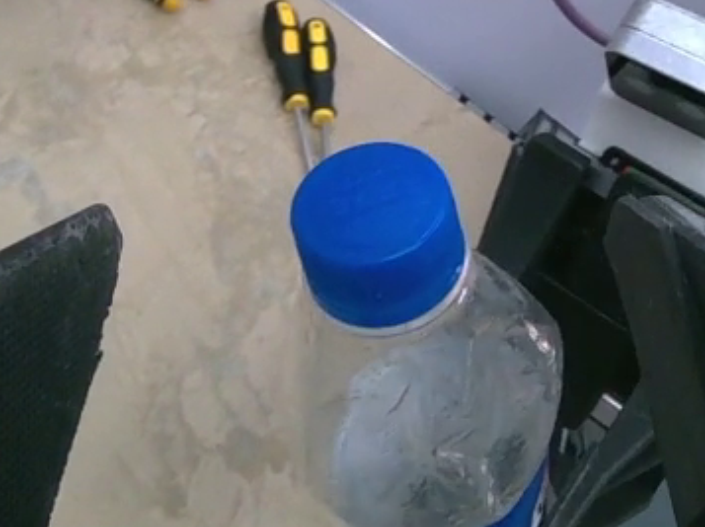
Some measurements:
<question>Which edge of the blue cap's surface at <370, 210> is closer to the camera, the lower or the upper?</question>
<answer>the lower edge</answer>
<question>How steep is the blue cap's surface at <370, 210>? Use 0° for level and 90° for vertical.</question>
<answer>35°</answer>
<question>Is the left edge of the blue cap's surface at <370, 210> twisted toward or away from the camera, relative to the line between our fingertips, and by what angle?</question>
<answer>away from the camera by 3°</answer>
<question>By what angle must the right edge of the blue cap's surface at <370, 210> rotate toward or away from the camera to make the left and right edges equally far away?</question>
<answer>turn it away from the camera by 6°</answer>
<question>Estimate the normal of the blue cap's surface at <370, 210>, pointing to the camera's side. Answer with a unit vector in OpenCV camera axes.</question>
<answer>x=-0.11, y=-0.49, z=-0.86</answer>
